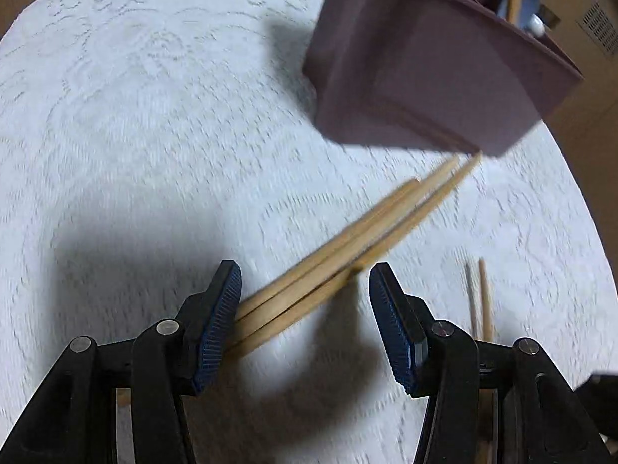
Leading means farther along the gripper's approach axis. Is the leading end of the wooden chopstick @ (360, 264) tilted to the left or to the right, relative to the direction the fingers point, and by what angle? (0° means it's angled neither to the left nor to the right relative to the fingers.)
To the right by 53°.

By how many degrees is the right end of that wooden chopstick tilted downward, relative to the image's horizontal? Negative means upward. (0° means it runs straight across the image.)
-38

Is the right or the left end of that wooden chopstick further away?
The right end.

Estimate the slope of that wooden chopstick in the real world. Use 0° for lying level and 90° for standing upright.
0°.

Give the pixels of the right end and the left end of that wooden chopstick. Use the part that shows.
(481, 155) and (227, 357)

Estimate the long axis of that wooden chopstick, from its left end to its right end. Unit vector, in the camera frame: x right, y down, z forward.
x=0.76, y=-0.47, z=0.45

